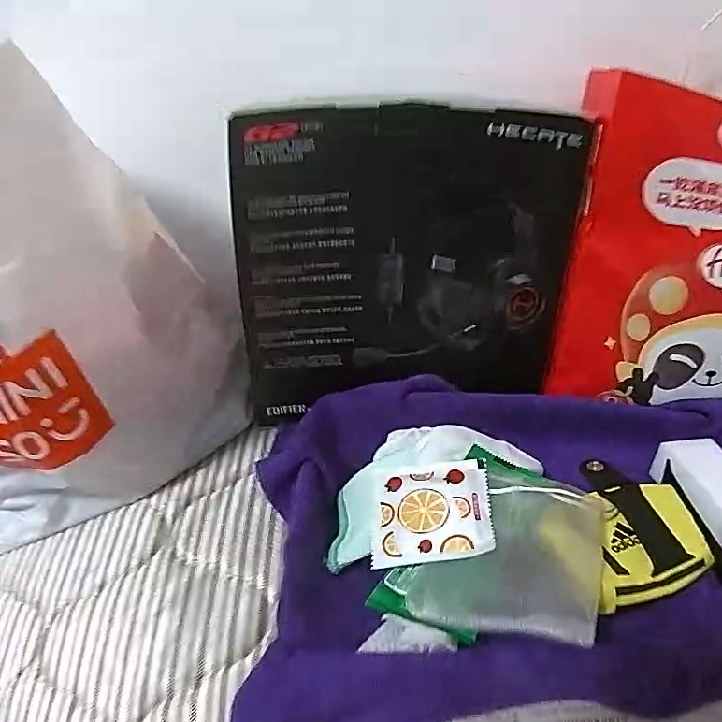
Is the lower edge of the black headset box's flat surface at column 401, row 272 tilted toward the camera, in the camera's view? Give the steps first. Normal (right, down, forward): [-0.02, 0.47, -0.88]
Result: nope
